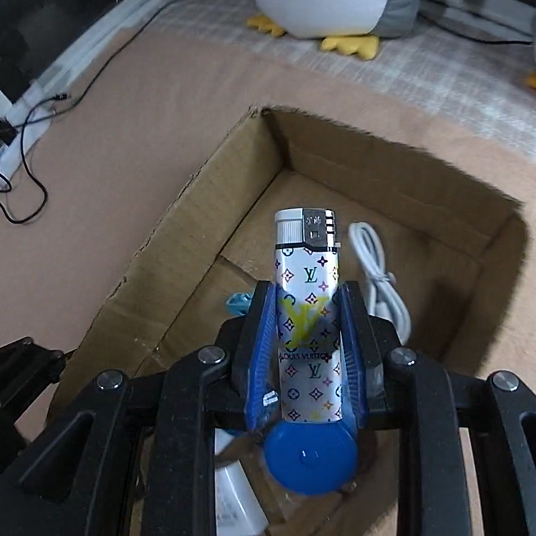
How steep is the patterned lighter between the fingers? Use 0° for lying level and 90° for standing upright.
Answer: 9°
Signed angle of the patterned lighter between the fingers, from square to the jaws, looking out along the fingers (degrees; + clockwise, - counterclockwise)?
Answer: -3
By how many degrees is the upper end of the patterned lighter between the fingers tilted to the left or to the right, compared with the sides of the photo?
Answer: left by 2°
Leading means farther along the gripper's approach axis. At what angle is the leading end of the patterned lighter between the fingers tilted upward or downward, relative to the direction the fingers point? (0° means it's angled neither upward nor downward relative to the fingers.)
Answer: up by 57°
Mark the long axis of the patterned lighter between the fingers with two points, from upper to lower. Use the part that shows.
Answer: (306,208) and (315,423)
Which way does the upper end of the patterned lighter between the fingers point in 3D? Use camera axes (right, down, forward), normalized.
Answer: x=-0.01, y=-0.99, z=0.13
